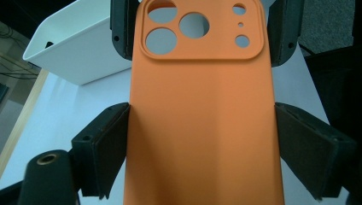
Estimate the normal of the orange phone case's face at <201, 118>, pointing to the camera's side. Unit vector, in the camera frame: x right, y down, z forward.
[-0.04, -0.22, -0.97]
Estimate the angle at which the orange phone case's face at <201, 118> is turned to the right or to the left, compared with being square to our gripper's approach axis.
To the left by 3°.
